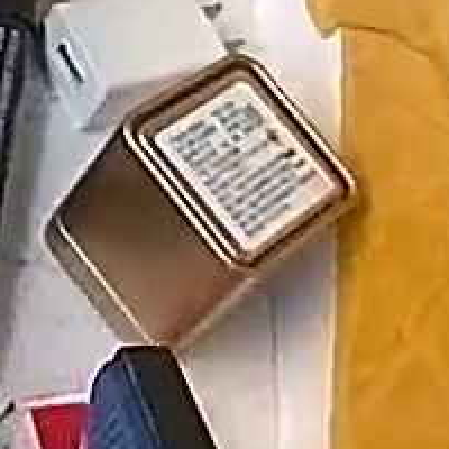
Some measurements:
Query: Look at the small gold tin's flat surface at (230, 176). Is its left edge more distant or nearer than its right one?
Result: Nearer.
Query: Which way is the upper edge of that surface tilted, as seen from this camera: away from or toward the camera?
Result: Away.
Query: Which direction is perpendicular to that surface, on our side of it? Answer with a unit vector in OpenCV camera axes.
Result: x=0.45, y=-0.46, z=-0.76
